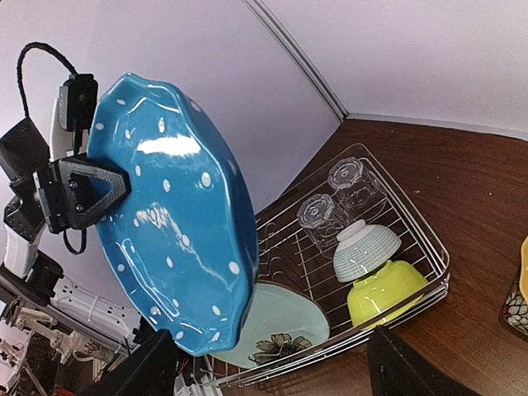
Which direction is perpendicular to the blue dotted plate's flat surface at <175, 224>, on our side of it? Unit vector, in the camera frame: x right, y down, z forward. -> (-0.59, 0.23, -0.77)
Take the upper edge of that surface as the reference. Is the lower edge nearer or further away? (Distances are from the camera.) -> Further away.
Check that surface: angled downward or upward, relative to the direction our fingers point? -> Up.
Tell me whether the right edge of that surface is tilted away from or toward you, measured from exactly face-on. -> Toward.
